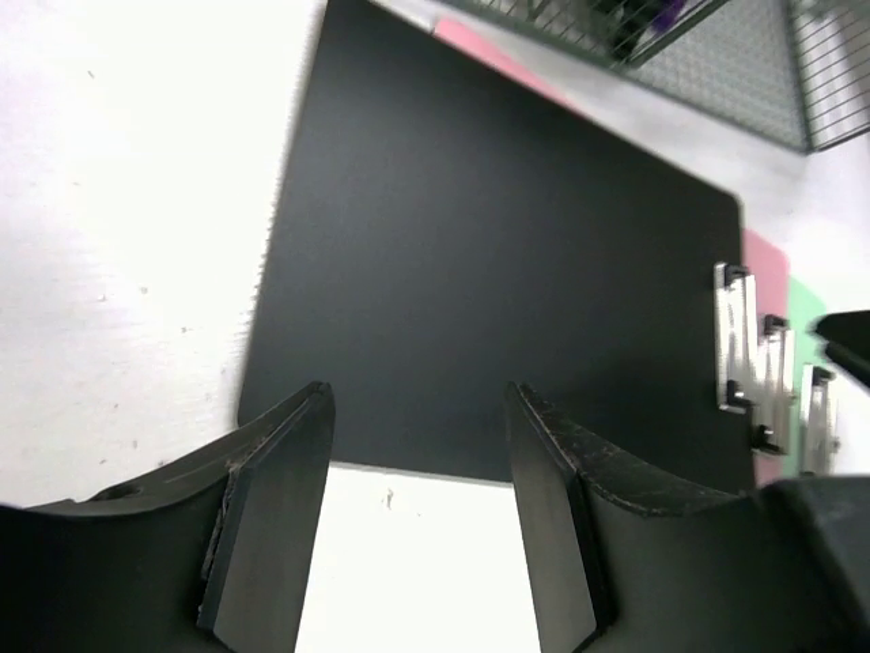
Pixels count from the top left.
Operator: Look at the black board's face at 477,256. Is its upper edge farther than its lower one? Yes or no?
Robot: Yes
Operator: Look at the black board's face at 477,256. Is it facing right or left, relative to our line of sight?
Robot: Right
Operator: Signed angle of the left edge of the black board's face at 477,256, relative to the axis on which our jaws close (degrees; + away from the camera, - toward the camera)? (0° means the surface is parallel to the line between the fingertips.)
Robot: -28
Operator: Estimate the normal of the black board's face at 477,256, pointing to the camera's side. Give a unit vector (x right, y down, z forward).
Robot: x=0.46, y=-0.19, z=-0.87
